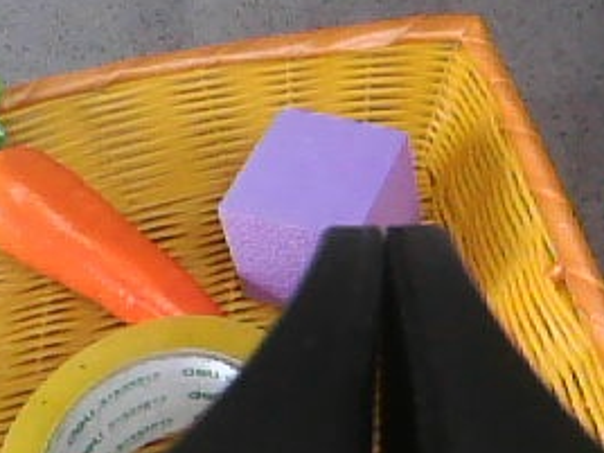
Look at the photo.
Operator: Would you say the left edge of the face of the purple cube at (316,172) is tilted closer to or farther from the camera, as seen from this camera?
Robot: farther
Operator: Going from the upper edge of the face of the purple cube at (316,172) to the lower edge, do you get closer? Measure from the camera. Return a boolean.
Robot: true
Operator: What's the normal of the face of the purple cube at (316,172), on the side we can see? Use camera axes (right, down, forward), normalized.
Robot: [-0.15, -0.63, -0.76]
